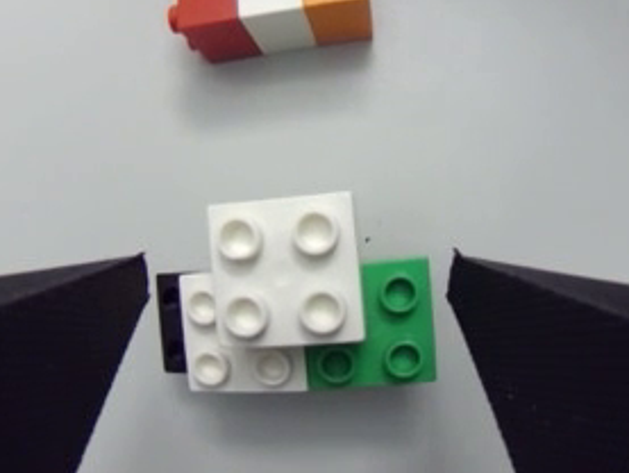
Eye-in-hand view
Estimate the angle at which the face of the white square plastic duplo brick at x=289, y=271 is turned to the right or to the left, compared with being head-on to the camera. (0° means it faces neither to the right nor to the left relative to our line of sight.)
11 deg to the left
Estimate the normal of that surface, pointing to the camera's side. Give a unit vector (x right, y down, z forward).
[-0.15, -0.03, -0.99]
